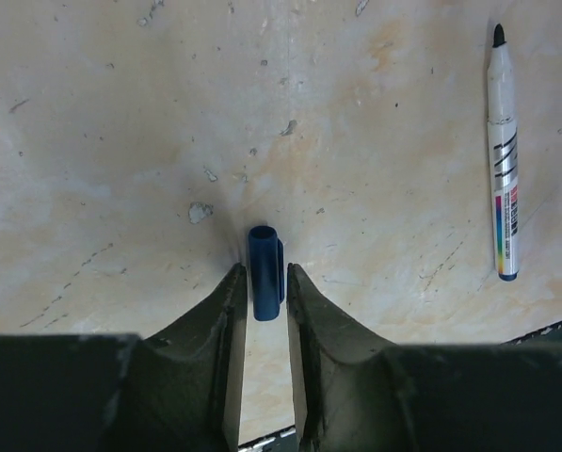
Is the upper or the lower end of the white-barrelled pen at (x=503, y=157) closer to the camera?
Upper
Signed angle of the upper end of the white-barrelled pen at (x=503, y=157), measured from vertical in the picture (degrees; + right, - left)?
-2
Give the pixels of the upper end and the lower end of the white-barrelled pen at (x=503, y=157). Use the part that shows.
(x=498, y=24) and (x=507, y=280)
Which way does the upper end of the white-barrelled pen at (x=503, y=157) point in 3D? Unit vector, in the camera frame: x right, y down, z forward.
(-0.35, -0.77, -0.53)
